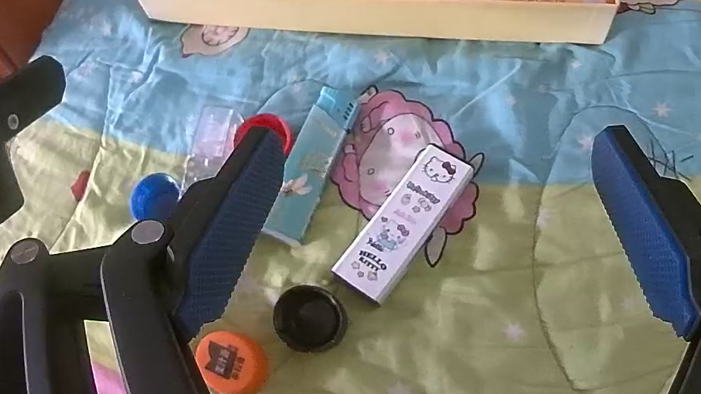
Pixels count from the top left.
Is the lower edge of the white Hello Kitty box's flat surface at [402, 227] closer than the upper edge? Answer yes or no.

yes

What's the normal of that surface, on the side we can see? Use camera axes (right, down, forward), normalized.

x=-0.16, y=-0.38, z=-0.91

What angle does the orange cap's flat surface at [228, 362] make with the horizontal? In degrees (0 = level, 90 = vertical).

2 degrees

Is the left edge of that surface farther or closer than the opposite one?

farther

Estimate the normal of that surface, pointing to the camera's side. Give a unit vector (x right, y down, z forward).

x=-0.14, y=-0.34, z=-0.93

